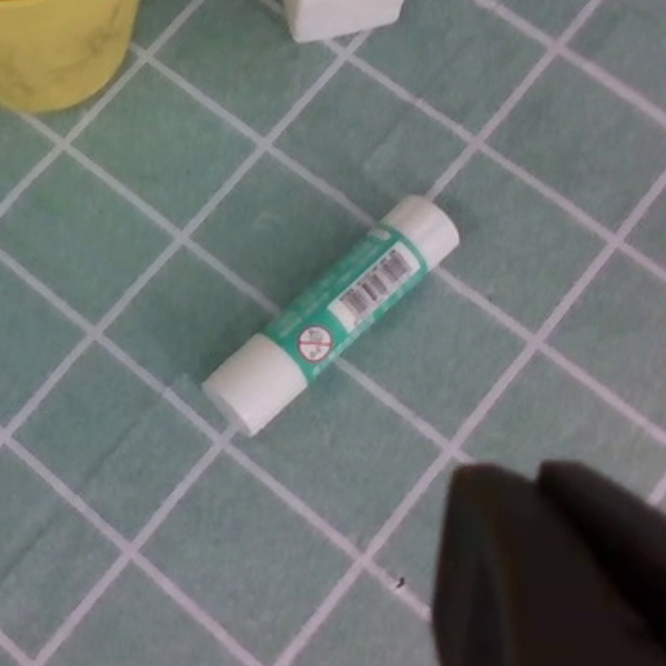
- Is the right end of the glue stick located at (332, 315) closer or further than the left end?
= further
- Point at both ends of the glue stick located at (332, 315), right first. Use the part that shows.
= (442, 211) and (225, 414)
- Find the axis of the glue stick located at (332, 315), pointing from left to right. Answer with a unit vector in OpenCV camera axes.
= x=0.68, y=-0.67, z=0.30
